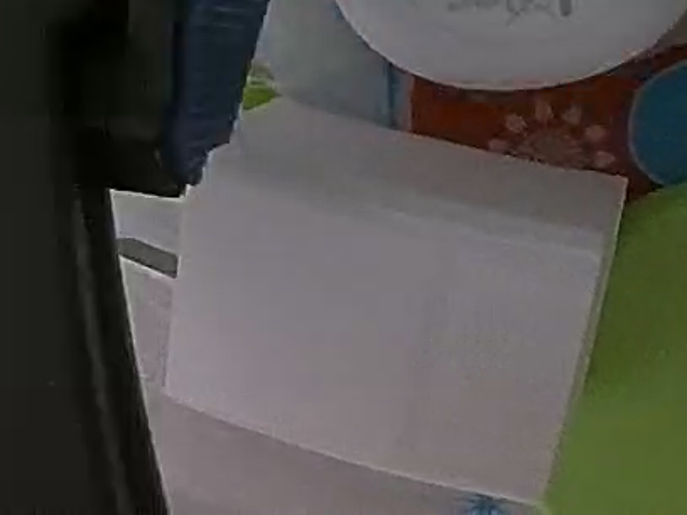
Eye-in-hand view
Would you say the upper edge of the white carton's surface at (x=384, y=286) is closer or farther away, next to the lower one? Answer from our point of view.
closer
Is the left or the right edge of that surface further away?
the left edge
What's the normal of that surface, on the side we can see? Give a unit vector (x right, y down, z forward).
[-0.27, 0.40, -0.88]
